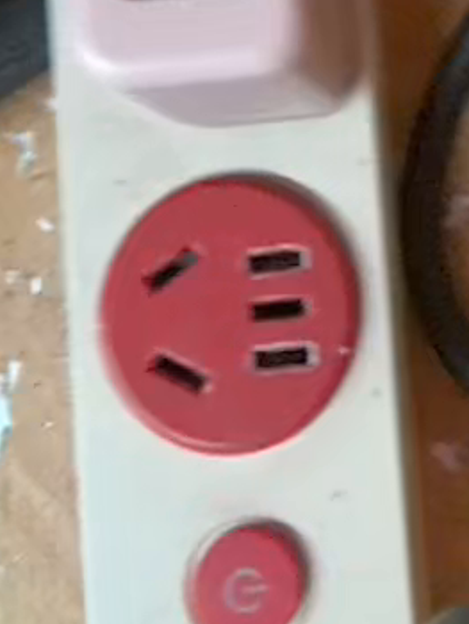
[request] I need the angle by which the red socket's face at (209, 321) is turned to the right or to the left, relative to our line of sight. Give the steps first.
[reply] Normal (right, down, forward): x=-0.29, y=0.11, z=-0.95
Result: 18 deg left.
